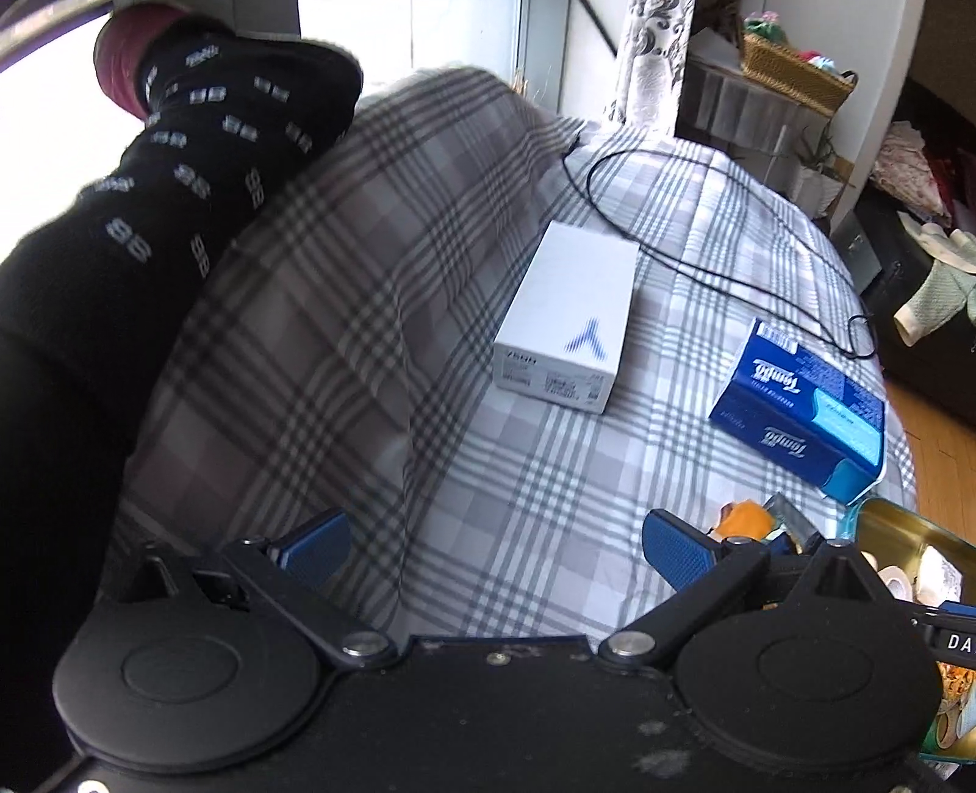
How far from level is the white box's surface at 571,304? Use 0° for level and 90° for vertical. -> 0°
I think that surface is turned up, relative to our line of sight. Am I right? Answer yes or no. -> Yes
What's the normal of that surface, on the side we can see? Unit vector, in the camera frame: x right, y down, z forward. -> (0.01, -0.59, -0.80)
